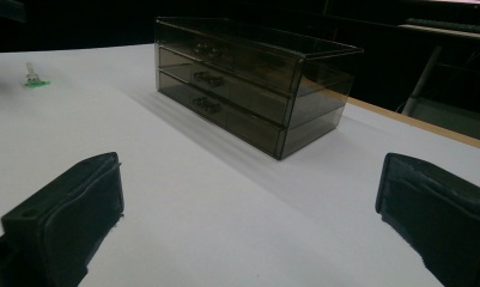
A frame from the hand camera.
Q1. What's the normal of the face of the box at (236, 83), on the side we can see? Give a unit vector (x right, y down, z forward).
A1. [-0.68, 0.29, -0.67]

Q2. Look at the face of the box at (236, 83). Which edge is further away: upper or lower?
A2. Lower.

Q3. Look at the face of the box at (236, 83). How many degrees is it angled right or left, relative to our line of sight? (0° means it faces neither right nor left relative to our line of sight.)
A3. Left by 44 degrees.

